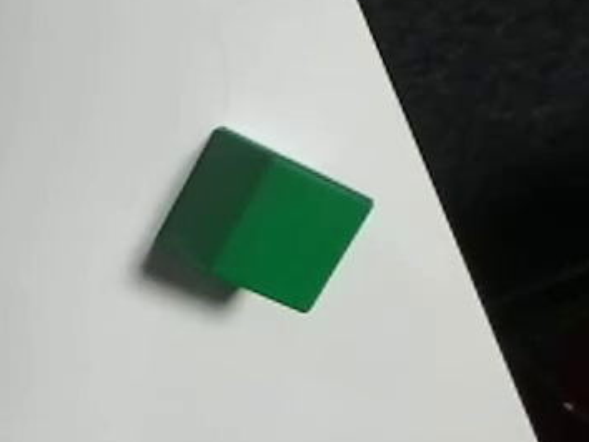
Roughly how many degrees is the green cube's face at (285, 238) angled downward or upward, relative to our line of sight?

19° down

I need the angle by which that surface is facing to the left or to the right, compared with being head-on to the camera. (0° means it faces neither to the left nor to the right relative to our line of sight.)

26° right

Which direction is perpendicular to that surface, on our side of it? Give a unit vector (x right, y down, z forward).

(0.42, 0.28, -0.86)

